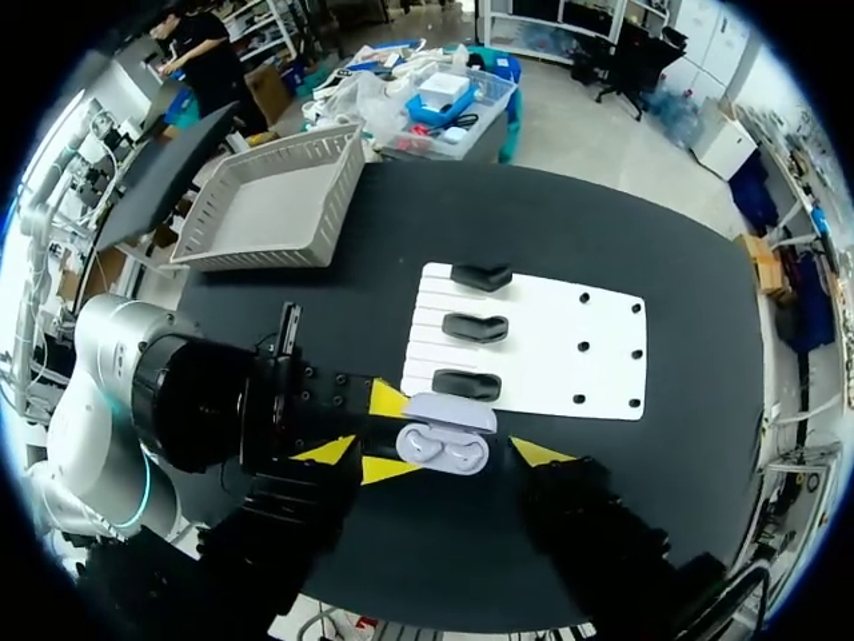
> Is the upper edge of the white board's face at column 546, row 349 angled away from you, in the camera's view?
yes
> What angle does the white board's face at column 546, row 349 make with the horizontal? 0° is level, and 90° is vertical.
1°
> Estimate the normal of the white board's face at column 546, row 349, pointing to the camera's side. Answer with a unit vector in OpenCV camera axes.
(-0.13, -0.26, -0.96)
